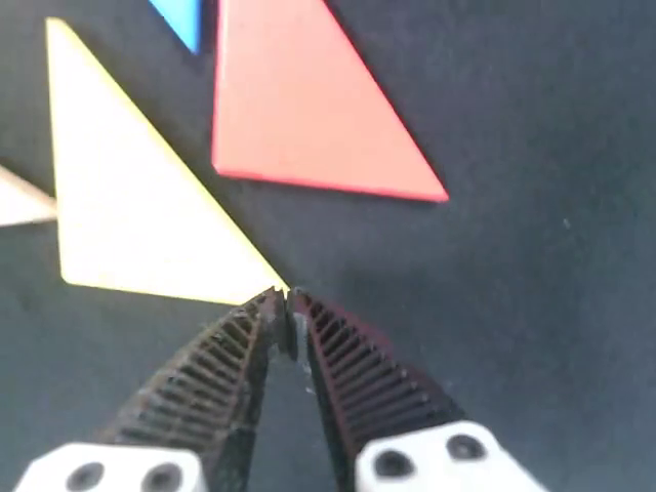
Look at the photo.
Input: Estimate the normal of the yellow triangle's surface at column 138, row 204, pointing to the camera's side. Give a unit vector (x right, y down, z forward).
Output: [0.13, 0.39, -0.91]
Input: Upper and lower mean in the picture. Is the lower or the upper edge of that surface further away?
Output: The lower edge
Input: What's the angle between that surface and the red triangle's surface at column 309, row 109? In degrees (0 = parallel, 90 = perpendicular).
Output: 2°
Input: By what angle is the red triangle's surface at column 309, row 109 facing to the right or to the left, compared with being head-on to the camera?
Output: 7° to the right
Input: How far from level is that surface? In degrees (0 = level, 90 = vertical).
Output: 2°
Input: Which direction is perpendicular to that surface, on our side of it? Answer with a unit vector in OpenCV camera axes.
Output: [0.15, 0.36, -0.92]
